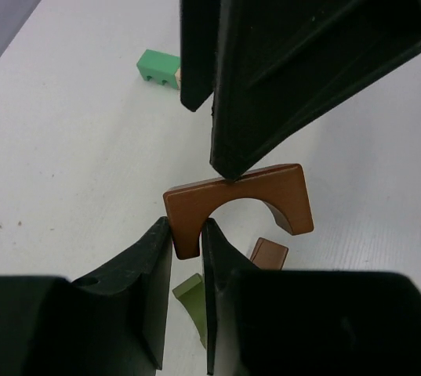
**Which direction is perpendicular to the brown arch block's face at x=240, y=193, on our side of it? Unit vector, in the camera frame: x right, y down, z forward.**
(0.18, 0.23, -0.96)

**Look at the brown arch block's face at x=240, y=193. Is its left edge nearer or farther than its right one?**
nearer

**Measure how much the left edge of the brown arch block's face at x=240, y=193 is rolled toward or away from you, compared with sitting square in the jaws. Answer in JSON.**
{"direction": "toward", "degrees": 8}

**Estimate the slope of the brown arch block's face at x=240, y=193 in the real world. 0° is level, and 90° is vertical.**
41°

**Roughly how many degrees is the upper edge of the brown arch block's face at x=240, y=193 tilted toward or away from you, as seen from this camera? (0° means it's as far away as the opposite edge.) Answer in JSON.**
{"direction": "toward", "degrees": 15}

